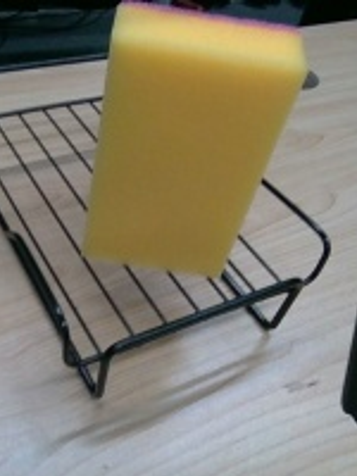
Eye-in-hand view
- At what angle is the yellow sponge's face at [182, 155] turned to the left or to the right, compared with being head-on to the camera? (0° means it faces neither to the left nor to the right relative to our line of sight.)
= To the right by 2 degrees.
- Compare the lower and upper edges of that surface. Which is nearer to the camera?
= The upper edge.
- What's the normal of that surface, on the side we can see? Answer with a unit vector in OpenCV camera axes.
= x=0.01, y=0.66, z=-0.75
